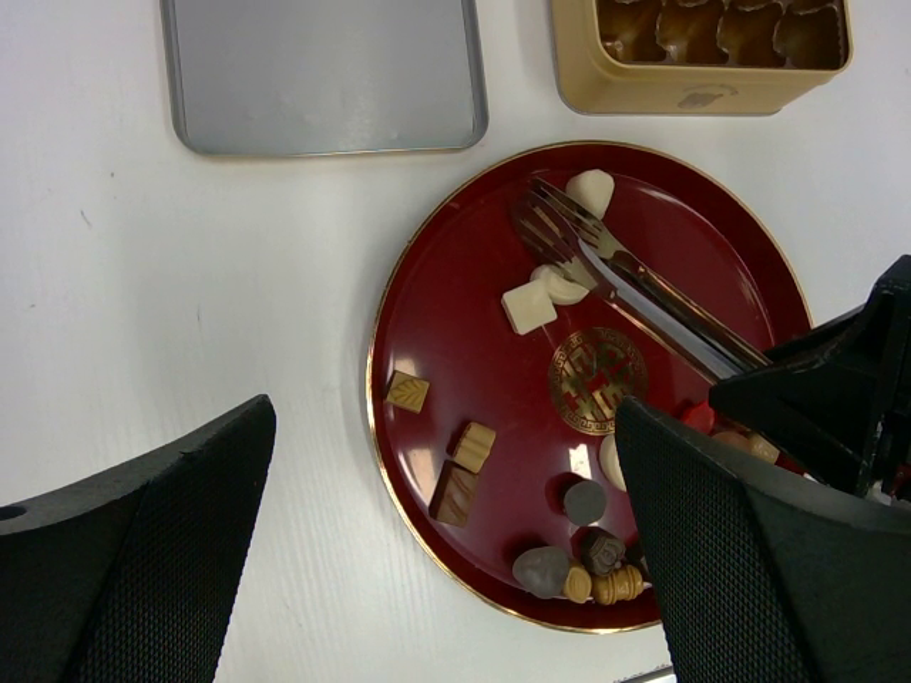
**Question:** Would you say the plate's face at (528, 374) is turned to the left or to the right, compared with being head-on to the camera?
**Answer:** Right

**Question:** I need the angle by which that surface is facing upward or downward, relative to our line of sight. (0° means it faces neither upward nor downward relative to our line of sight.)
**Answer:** 0°

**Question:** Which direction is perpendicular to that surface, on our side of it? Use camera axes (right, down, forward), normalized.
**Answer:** x=0.20, y=-0.06, z=-0.98

